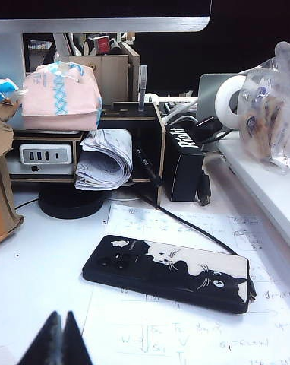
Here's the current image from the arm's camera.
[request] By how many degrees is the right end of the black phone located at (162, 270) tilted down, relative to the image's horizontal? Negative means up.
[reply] 13
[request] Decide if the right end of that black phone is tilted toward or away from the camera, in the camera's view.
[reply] toward the camera
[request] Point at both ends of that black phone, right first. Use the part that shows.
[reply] (249, 291) and (85, 253)
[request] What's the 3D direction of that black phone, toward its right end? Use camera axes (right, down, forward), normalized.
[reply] x=0.95, y=0.12, z=-0.28
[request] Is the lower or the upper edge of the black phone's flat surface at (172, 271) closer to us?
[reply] the lower edge
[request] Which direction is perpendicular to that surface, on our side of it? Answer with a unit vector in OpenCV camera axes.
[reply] x=0.00, y=-0.91, z=-0.41
